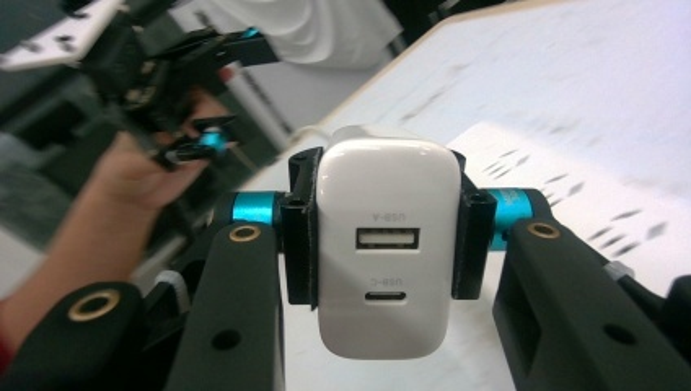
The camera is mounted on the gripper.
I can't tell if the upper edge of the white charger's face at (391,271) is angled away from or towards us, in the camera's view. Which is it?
Towards us
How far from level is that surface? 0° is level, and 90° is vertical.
71°
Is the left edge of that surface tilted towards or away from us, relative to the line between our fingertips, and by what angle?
Away from us by 2°
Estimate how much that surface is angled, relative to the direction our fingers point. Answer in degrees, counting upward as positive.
4
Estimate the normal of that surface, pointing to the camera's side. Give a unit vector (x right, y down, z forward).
x=-0.02, y=0.24, z=-0.97
